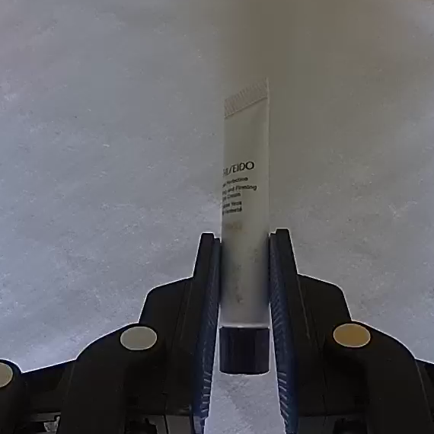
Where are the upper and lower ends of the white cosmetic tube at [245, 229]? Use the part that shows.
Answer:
[244, 82] and [246, 375]
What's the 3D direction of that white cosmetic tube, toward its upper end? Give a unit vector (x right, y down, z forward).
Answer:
x=0.02, y=-0.92, z=0.39
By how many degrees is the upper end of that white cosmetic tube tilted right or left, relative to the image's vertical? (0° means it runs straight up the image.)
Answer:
0°
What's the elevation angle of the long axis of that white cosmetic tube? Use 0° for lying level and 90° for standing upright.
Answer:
11°
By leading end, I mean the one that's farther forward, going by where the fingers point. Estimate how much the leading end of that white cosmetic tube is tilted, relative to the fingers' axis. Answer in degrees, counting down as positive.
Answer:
-42
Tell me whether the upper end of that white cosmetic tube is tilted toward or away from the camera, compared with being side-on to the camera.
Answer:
Away
